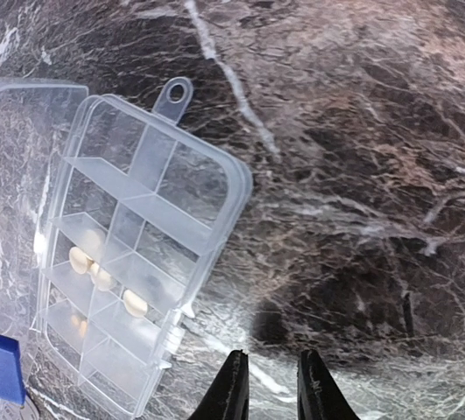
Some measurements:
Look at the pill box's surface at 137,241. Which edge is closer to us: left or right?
Right
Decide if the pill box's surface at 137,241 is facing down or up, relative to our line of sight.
Down
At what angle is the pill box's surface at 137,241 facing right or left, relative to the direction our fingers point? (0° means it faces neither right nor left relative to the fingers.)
13° left
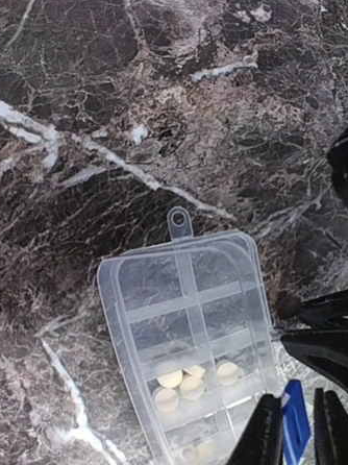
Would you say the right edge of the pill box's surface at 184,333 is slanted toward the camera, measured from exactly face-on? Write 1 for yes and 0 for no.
0
